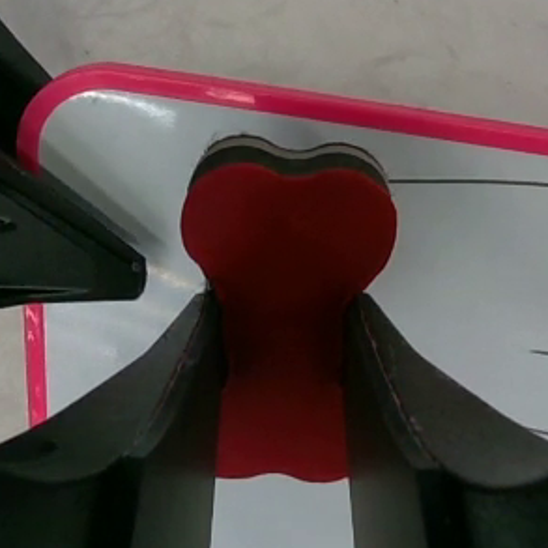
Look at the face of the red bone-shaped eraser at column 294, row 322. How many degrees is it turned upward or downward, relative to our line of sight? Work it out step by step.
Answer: Normal (right, down, forward): x=0.03, y=0.50, z=-0.87
Result: Down by 34°.
